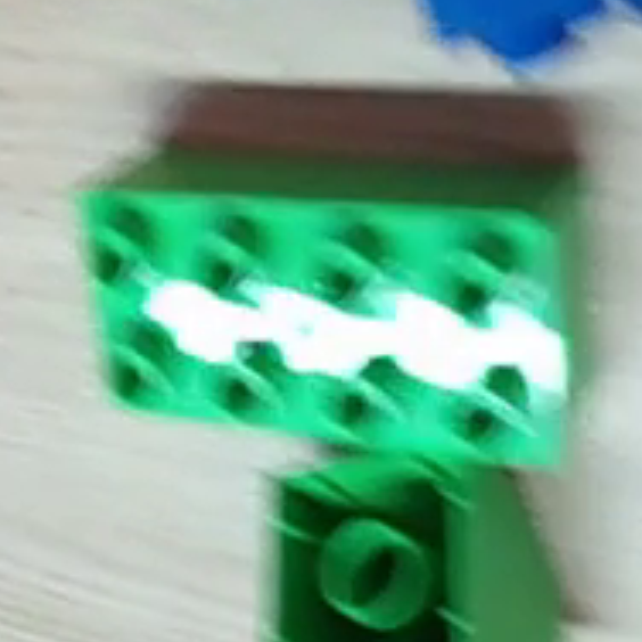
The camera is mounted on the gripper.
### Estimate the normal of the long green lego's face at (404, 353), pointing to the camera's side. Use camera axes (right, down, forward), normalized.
[-0.41, 0.34, -0.84]

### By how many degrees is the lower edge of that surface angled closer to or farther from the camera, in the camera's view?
23 degrees farther

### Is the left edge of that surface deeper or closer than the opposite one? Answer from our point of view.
Deeper

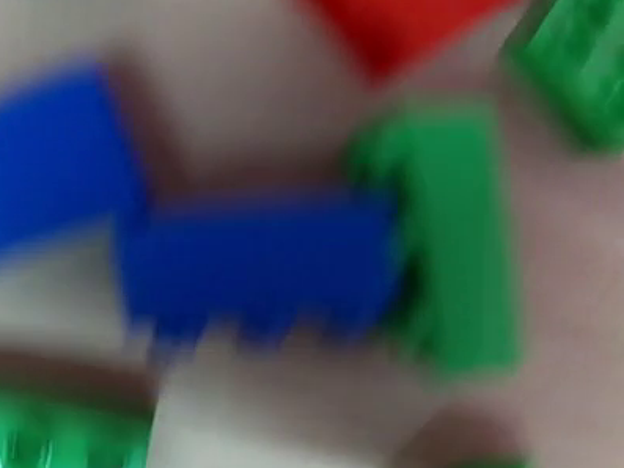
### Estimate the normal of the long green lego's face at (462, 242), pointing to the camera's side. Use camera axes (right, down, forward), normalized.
[0.19, 0.01, -0.98]

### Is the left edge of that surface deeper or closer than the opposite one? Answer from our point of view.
Closer

